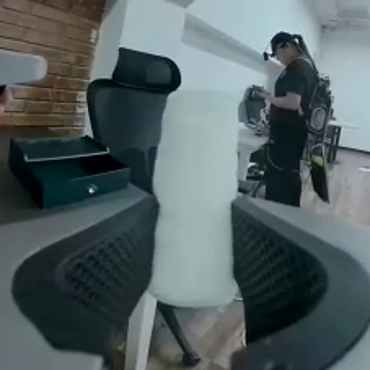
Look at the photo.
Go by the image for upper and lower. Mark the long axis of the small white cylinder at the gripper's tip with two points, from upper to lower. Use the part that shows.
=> (201, 91) and (191, 307)
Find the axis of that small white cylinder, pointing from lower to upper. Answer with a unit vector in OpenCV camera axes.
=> [0.06, -1.00, -0.02]
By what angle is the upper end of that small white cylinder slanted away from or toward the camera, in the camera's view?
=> 4° toward the camera
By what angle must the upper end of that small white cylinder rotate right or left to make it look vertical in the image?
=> turn it 3° left
